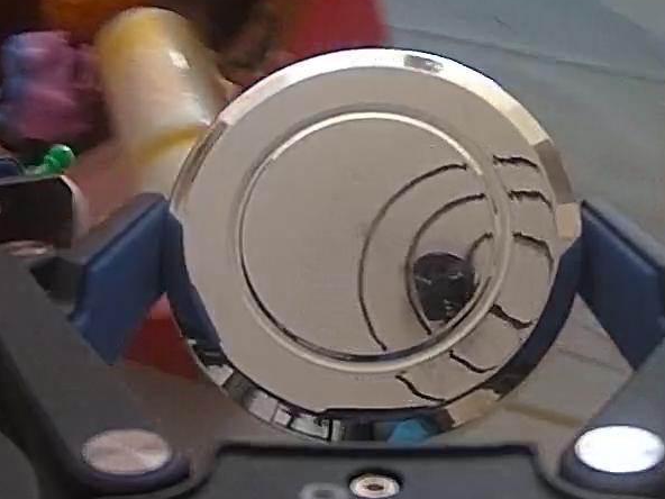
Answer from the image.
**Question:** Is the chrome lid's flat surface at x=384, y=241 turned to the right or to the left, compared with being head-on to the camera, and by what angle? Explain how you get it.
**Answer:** Normal (right, down, forward): [-0.13, -0.15, -0.98]
Result: left by 4°

